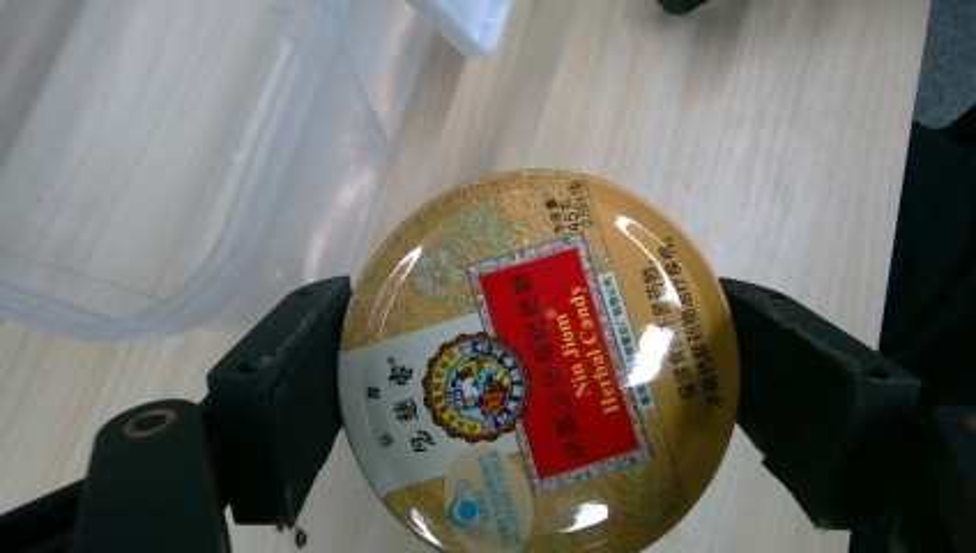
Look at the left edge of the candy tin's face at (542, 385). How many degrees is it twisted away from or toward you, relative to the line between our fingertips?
Away by 1°.
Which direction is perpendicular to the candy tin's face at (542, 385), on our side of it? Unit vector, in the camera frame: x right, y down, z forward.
(-0.01, -0.04, -1.00)
